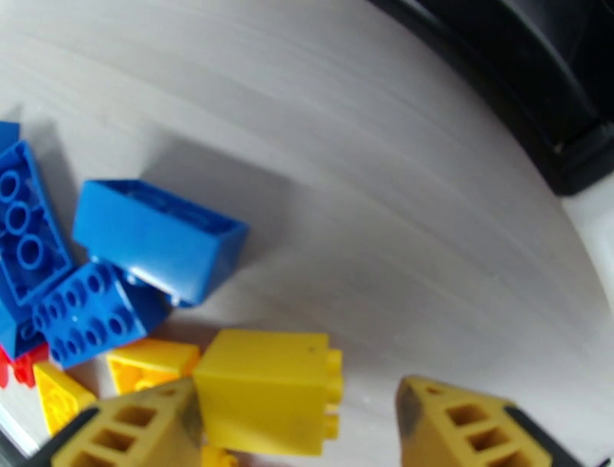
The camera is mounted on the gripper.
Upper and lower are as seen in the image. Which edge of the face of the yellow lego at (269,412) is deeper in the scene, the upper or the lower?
The lower edge.
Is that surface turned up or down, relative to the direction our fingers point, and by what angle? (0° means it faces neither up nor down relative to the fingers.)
Up by 22 degrees.
